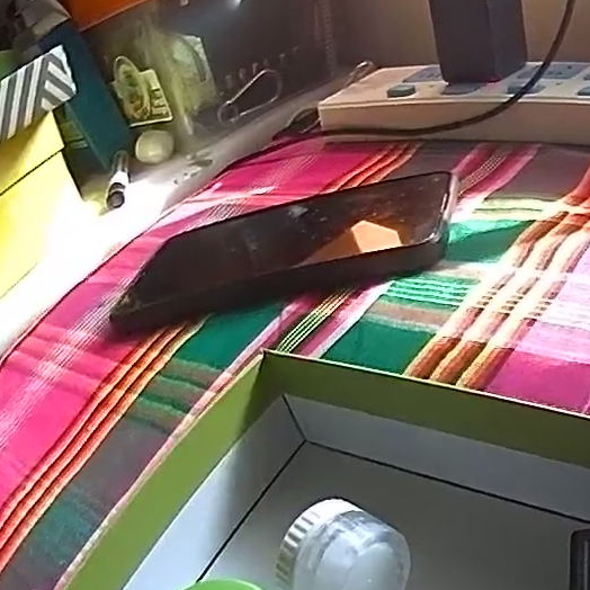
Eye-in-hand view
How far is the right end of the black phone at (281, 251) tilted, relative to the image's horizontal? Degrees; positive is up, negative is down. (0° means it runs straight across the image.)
14
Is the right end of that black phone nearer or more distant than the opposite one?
Nearer.
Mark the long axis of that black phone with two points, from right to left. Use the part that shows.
(460, 214) and (107, 303)
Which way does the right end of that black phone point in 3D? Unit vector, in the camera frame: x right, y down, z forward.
[0.91, -0.18, -0.37]
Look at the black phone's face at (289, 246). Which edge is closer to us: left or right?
Right.
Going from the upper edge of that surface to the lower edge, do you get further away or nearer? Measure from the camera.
Nearer.
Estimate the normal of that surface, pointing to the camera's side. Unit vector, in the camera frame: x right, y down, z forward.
[-0.35, -0.81, -0.47]
